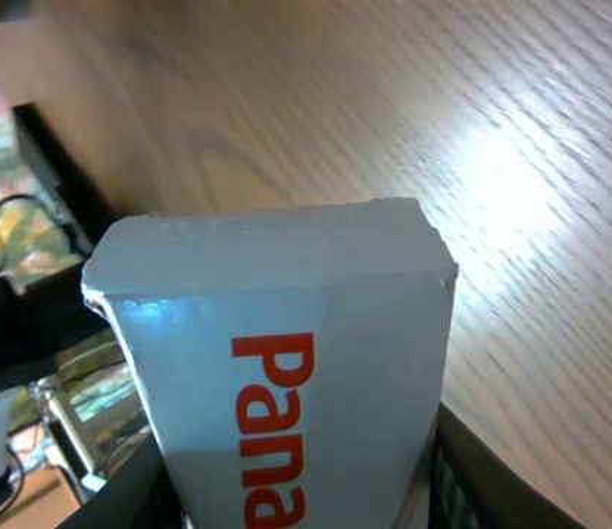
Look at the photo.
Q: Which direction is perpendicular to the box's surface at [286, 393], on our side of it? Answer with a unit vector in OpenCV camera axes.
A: [0.08, 0.38, -0.92]
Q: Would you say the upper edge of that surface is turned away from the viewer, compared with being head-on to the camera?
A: No
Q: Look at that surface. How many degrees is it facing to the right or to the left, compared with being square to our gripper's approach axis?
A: 4 degrees right
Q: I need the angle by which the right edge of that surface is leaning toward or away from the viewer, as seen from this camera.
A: 3 degrees away
